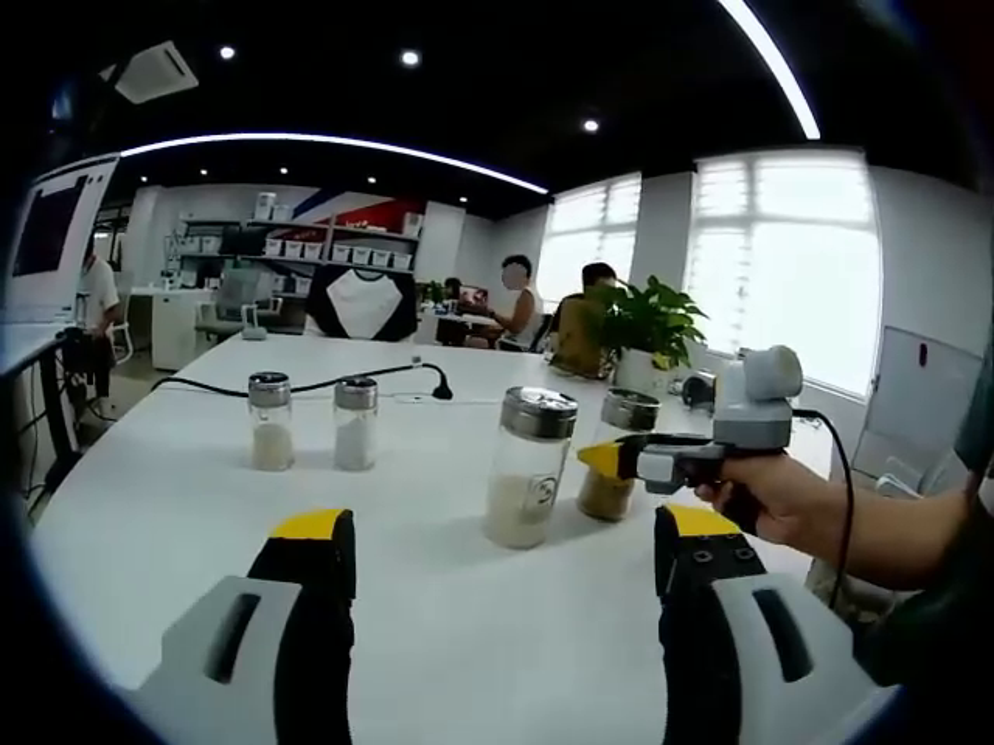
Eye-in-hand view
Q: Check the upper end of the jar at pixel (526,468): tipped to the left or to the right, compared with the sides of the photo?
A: To the right.
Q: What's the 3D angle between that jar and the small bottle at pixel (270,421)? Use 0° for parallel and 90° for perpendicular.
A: 2°.
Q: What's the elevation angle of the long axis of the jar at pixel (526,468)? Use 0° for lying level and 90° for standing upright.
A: 88°.
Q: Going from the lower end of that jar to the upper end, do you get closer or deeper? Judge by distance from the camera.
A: Closer.
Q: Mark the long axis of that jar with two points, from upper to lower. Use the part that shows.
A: (541,388) and (510,547)
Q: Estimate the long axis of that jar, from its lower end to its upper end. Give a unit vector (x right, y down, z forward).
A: [0.15, -0.97, -0.17]
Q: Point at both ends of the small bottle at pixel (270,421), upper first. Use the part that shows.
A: (268,372) and (275,470)
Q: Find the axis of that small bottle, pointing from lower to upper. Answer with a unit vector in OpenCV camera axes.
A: [0.17, -0.97, -0.19]
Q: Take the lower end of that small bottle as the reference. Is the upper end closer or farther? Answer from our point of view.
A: Closer.
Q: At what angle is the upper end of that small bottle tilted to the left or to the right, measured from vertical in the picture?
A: 4° to the left.
